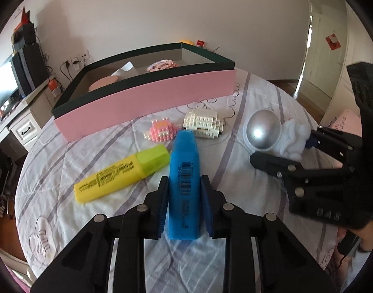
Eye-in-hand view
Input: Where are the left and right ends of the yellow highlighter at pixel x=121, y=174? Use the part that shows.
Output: x=74, y=196 and x=169, y=152
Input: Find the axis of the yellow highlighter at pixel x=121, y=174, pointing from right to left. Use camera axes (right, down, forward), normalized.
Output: [-0.86, 0.41, -0.31]
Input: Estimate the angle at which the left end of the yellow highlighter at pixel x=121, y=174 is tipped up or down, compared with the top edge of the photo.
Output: 25° down.
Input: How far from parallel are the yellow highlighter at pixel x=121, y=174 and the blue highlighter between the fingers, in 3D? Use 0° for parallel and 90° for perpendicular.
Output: 59°.
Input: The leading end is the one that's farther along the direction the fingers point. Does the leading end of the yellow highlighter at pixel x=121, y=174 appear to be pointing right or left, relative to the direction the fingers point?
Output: Right.
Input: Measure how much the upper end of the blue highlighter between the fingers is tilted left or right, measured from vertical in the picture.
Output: 1° right.
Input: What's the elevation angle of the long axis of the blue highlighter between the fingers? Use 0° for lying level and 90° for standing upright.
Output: 10°.
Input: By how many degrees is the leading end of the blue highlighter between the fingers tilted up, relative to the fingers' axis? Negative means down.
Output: 43
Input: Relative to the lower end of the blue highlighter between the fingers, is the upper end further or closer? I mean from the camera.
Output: Further.
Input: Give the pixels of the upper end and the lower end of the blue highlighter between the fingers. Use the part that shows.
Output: x=186, y=130 and x=184, y=240
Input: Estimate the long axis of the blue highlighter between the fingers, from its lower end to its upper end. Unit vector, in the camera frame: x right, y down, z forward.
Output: [0.00, -0.86, 0.51]
